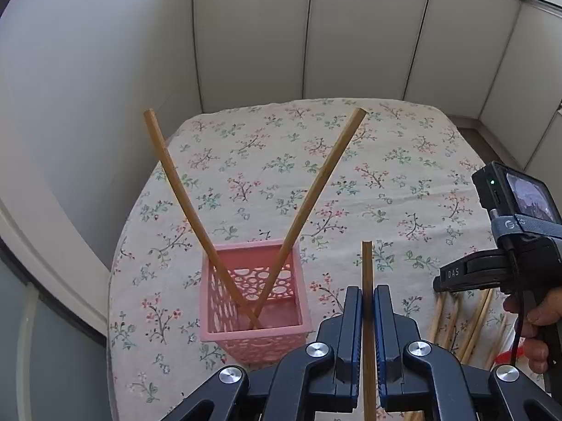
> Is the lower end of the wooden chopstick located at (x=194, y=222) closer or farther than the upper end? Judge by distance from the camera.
farther
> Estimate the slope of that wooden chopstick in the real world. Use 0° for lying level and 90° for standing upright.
55 degrees
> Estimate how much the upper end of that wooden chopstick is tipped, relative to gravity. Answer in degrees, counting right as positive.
-6
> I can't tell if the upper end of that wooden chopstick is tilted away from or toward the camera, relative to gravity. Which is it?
away from the camera
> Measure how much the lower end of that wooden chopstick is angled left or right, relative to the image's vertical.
right by 27 degrees
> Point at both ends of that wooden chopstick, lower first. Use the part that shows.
(x=259, y=327) and (x=148, y=109)
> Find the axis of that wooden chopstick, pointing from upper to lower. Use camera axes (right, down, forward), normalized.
[0.39, 0.87, 0.29]
